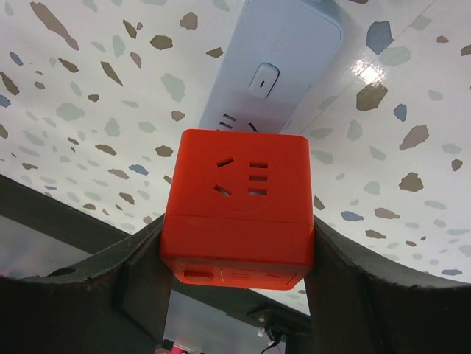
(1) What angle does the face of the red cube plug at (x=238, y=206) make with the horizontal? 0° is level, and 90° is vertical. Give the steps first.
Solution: Normal (right, down, forward): x=0.02, y=-0.45, z=-0.90
Up: x=-0.24, y=0.71, z=-0.66
Result: 74 degrees
